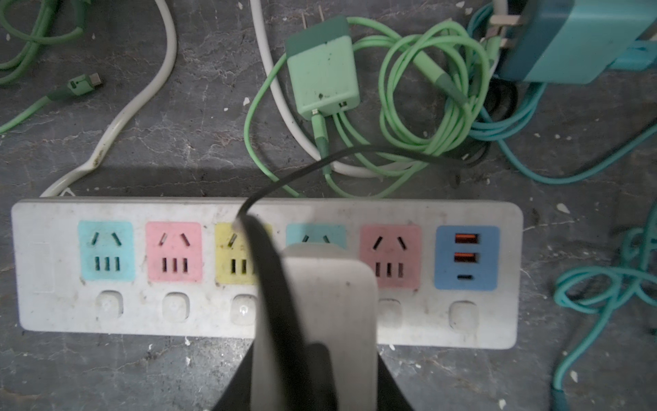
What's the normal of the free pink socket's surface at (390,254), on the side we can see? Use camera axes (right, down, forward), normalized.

[0.00, 0.03, -1.00]

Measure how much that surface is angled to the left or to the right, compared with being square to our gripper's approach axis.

5° to the left

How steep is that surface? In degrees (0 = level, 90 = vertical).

4°

